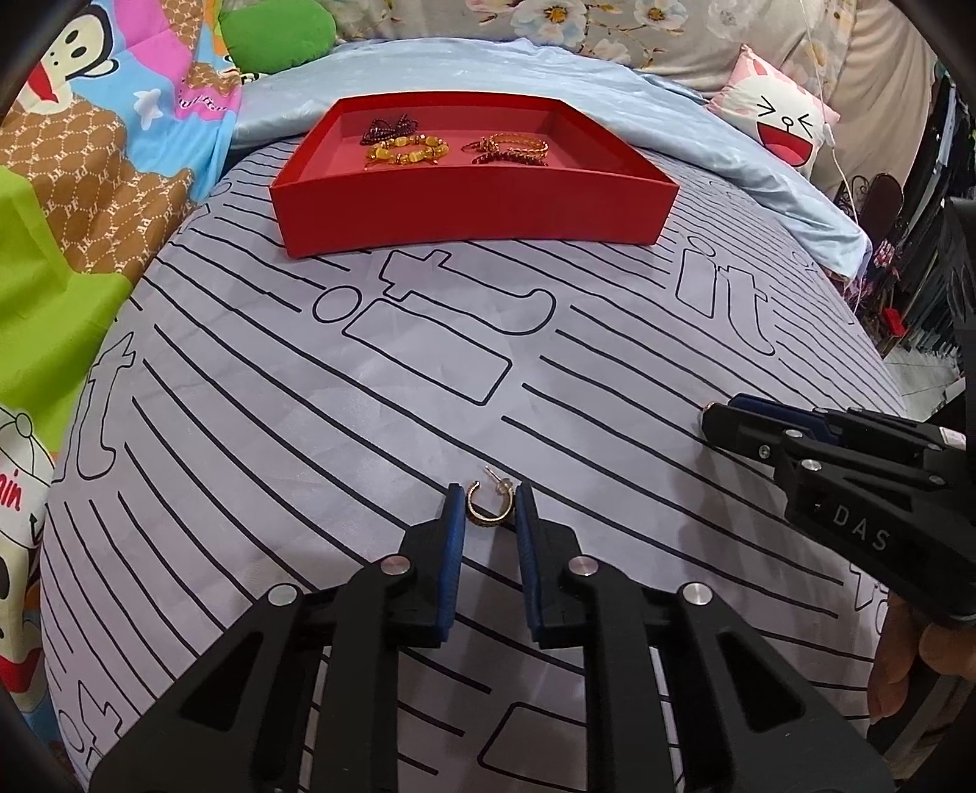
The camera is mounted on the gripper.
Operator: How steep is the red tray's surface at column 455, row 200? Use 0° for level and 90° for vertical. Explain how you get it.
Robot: Normal (right, down, forward): x=0.18, y=0.85, z=-0.50
Up: x=0.10, y=-0.53, z=-0.84
Result: 89°
